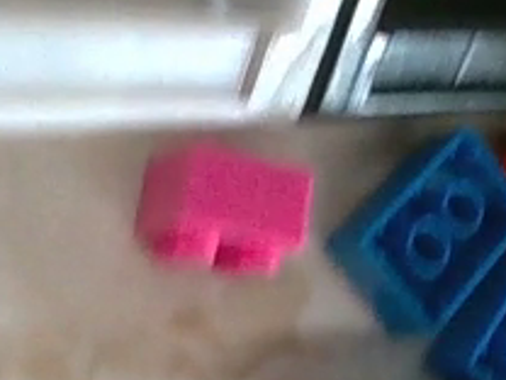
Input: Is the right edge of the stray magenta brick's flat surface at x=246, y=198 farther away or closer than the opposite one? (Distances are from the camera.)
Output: farther away
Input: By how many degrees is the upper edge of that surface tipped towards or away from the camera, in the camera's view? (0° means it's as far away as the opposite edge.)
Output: away by 7 deg
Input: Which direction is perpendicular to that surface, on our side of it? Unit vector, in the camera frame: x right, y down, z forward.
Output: (0.43, -0.13, -0.90)
